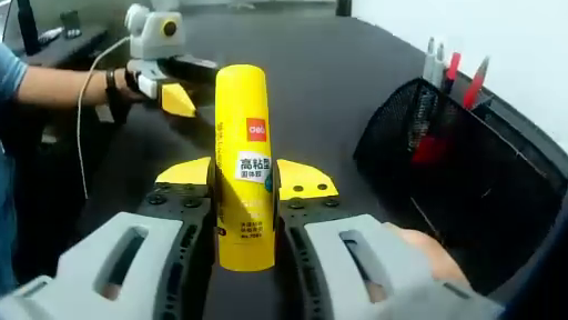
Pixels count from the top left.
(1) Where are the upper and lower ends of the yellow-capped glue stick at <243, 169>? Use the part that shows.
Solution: <238, 65> and <249, 271>
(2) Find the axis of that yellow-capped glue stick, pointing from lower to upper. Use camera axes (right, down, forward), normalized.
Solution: [-0.10, -0.99, 0.05]
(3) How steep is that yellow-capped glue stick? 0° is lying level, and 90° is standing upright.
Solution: 39°
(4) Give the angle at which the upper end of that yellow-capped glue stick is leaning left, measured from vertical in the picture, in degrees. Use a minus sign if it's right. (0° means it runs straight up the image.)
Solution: 3
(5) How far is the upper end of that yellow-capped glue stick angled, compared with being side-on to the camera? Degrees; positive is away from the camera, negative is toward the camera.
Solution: 1
